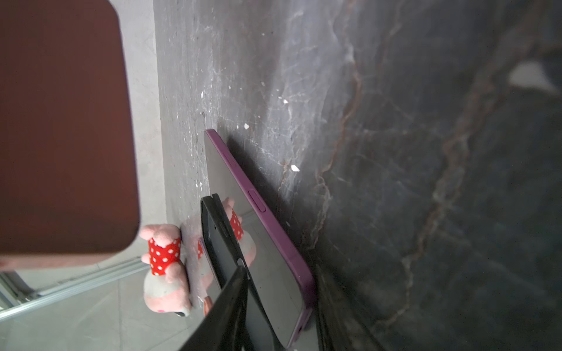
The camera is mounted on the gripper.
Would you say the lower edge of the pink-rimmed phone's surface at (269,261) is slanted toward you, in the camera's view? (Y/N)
N
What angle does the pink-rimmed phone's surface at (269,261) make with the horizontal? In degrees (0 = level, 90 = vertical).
5 degrees.
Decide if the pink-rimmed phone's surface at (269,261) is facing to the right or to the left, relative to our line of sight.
Left.
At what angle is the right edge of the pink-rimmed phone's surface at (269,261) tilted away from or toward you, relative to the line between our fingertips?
Toward by 57 degrees.
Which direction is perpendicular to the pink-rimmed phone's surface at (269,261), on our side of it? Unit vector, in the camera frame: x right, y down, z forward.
(-0.84, 0.19, -0.51)
